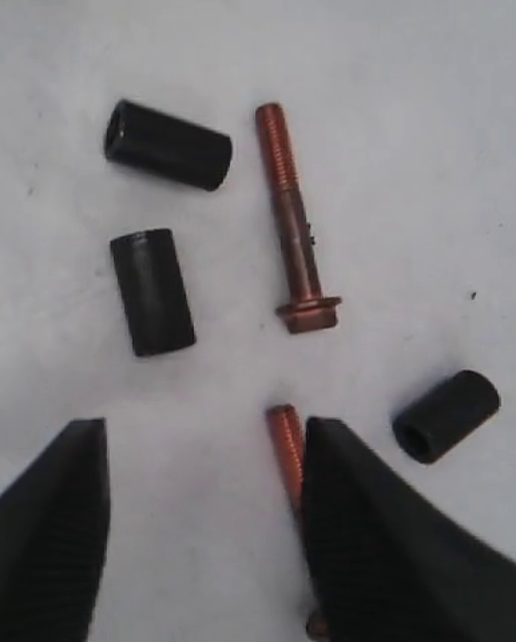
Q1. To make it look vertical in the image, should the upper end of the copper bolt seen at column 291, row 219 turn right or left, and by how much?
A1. Turn it right by 11°.

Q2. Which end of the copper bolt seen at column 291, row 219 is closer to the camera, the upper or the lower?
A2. Lower.

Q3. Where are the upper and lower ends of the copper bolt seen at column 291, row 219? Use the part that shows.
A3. column 268, row 103 and column 313, row 331

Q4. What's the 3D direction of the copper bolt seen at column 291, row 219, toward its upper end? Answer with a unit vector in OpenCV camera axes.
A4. [-0.18, -0.98, 0.08]

